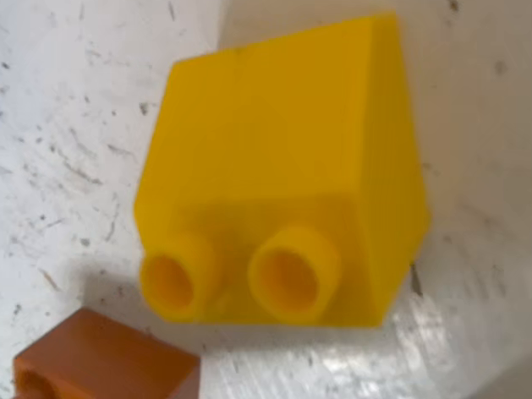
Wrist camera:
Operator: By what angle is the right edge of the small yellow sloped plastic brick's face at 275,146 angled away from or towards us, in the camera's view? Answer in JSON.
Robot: {"direction": "towards", "degrees": 28}
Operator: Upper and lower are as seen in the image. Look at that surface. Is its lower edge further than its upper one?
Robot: No.
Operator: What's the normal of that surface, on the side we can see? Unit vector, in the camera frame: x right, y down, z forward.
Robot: [-0.42, -0.43, -0.80]
